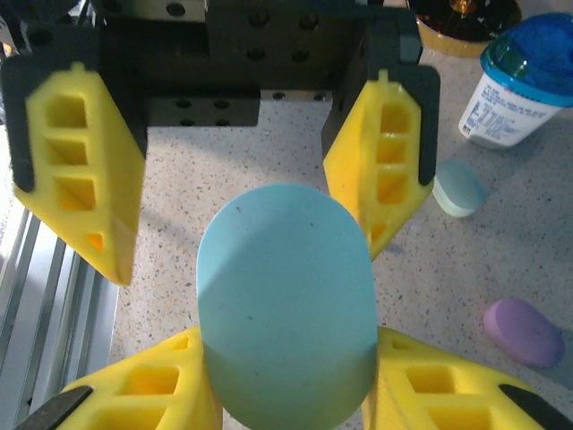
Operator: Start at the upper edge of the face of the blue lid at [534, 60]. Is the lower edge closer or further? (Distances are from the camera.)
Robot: closer
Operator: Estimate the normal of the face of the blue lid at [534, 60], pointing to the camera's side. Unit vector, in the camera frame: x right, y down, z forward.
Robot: (-0.03, -0.35, -0.94)
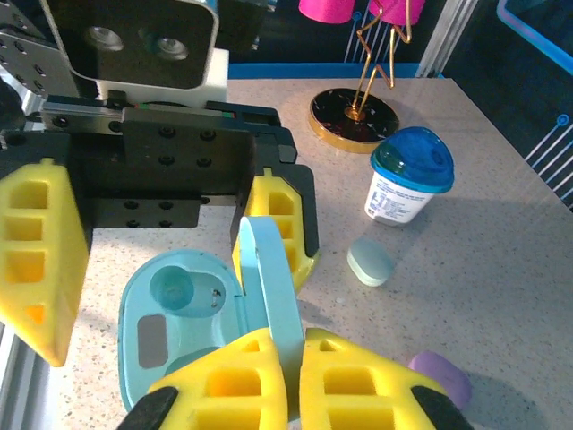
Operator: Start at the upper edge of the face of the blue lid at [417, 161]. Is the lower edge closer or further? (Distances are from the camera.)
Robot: closer
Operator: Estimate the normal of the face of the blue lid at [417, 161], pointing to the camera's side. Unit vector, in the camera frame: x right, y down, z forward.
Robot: (0.07, -0.54, -0.84)
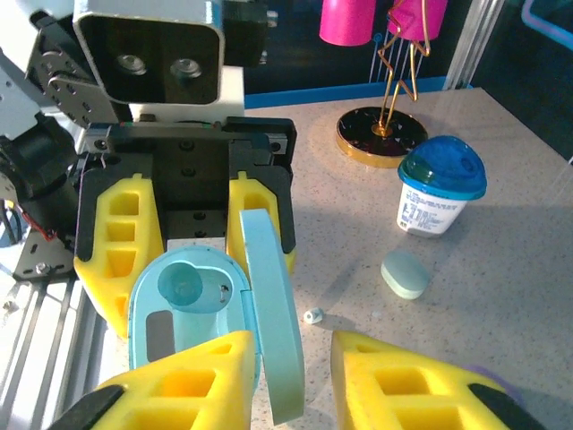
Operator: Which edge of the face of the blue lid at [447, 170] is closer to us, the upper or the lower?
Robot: lower
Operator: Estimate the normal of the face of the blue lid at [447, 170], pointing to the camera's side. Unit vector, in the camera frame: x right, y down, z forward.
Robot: (-0.07, -0.55, -0.83)
